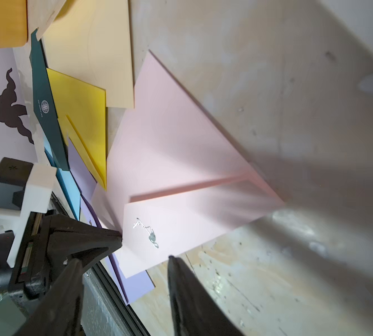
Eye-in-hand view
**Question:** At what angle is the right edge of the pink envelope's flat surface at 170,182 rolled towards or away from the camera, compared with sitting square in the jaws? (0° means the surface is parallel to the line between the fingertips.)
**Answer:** 53° towards the camera.

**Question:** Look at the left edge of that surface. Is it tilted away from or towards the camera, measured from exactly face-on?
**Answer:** Away from the camera.

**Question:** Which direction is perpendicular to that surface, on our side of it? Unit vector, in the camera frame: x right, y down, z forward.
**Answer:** [-0.60, 0.28, -0.74]

